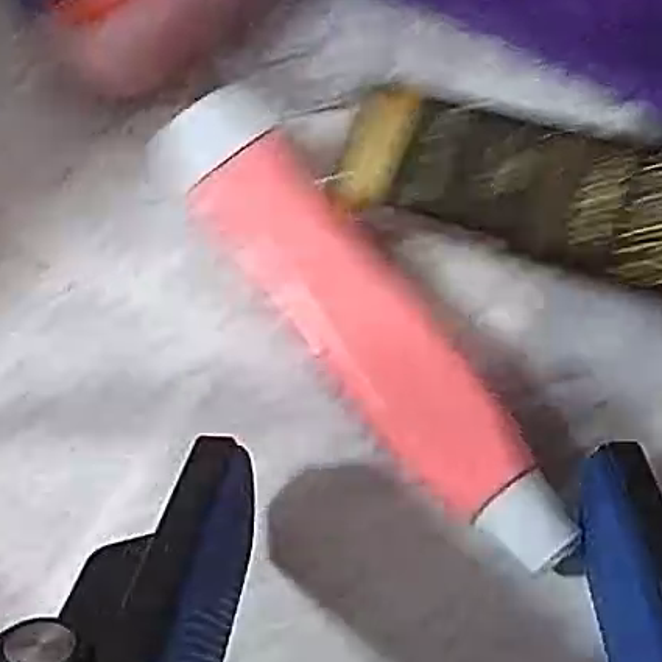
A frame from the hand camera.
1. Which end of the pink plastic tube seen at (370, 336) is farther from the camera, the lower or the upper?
upper
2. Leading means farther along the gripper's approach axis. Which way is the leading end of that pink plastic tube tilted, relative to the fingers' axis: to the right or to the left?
left
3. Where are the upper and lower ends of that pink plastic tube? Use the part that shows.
(184, 110) and (561, 557)
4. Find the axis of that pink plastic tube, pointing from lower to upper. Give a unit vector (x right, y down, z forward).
x=-0.60, y=-0.73, z=0.33
